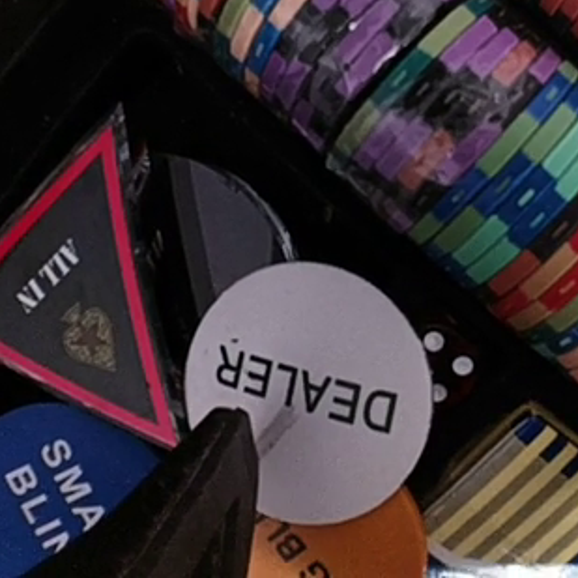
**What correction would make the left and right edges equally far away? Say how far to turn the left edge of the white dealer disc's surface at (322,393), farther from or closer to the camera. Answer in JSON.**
{"turn": "closer", "degrees": 17}

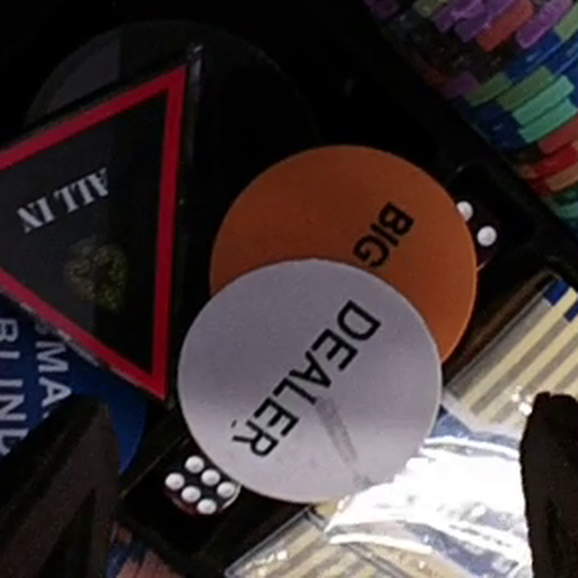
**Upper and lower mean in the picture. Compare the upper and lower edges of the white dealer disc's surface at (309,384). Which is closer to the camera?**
Upper.

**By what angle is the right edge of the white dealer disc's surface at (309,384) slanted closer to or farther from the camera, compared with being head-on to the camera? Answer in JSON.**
{"direction": "closer", "degrees": 2}

